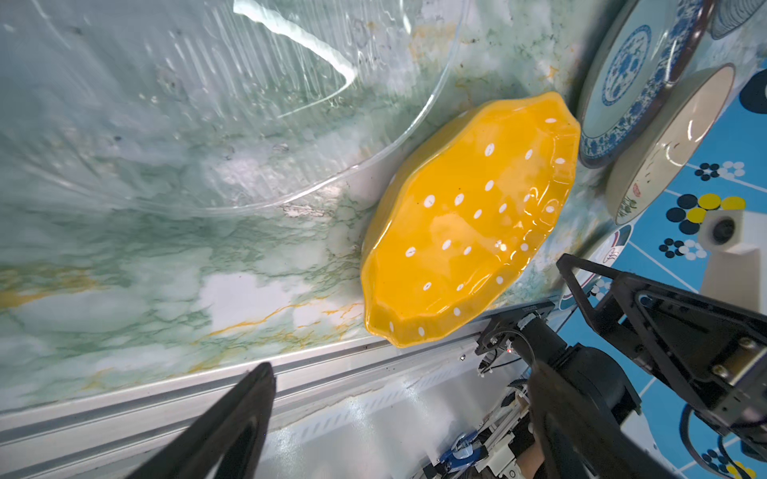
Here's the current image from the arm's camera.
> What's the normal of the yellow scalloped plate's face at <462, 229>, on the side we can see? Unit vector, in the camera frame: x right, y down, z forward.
[0.48, 0.58, -0.66]
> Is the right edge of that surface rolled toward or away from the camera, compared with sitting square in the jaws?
away from the camera
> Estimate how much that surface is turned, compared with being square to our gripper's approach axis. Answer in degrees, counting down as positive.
12
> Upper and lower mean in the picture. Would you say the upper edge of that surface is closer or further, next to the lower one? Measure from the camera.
closer
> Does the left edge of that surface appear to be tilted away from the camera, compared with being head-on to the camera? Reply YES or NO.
NO
